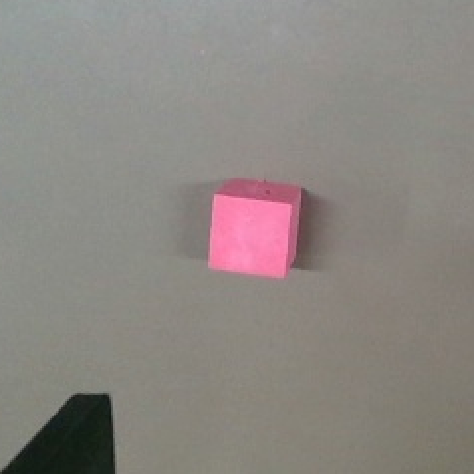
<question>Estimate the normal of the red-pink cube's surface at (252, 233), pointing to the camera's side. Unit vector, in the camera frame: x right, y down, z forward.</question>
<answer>(-0.24, 0.27, -0.93)</answer>
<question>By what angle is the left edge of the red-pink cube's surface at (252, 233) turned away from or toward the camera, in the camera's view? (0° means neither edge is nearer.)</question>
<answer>away by 13 degrees</answer>
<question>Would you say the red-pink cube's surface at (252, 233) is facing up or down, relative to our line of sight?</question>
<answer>down</answer>
